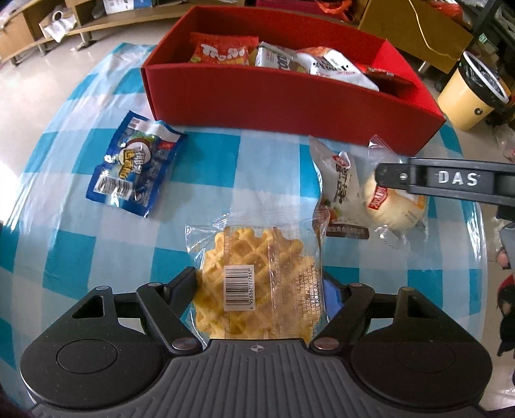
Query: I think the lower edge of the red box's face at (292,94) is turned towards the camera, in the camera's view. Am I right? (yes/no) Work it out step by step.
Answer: Normal (right, down, forward): x=-0.02, y=0.90, z=-0.43
Result: no
